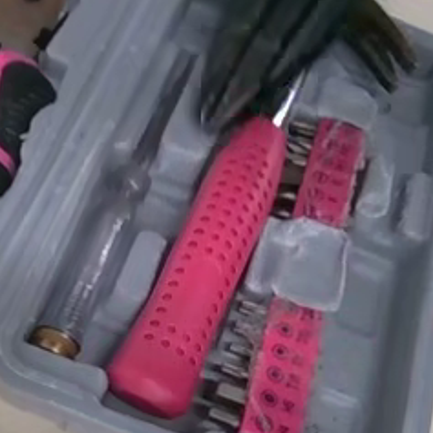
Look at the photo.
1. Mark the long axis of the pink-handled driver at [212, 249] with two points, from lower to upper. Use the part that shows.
[139, 409] and [291, 76]
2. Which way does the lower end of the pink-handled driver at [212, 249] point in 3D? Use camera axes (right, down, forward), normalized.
[-0.33, 0.71, -0.62]
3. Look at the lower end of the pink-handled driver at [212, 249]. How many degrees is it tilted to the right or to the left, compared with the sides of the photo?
To the left by 25 deg
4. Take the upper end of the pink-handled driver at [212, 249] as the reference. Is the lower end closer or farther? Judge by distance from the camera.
Closer
